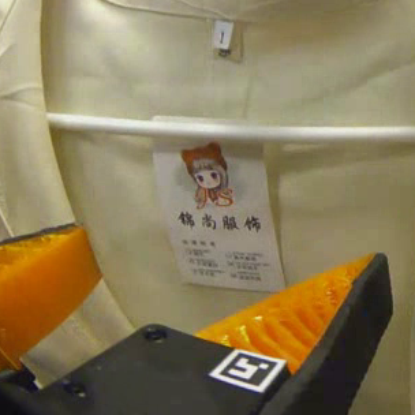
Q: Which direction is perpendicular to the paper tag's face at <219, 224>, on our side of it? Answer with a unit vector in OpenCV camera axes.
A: (-0.30, 0.33, -0.89)
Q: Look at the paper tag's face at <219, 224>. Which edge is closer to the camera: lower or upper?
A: Upper
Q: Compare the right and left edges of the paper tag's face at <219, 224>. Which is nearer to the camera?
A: Right
